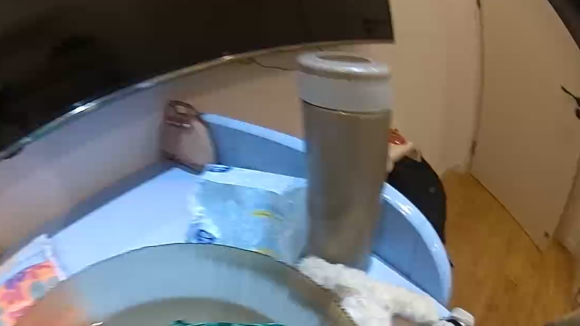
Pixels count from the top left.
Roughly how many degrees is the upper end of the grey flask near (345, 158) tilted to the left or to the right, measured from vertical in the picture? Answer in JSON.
{"direction": "right", "degrees": 3}
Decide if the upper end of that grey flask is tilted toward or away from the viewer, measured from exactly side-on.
Toward.
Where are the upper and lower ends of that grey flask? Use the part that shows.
(343, 55) and (334, 263)
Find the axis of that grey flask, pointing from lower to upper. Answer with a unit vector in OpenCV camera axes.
x=-0.02, y=-0.88, z=-0.48
